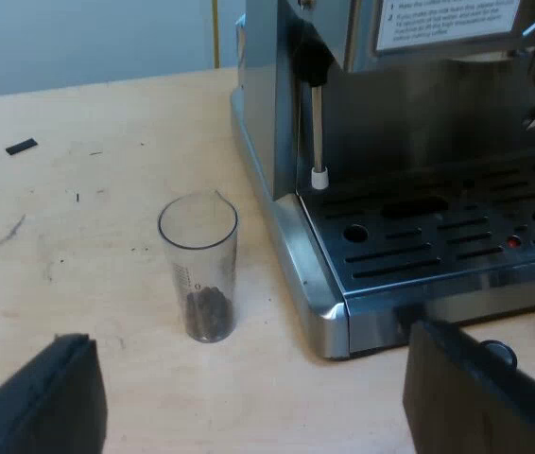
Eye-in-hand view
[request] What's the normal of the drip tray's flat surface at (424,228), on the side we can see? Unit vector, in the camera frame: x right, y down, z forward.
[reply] x=0.01, y=-0.71, z=-0.71
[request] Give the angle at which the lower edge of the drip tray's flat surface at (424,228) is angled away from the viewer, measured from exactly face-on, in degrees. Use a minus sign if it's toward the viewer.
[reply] -46
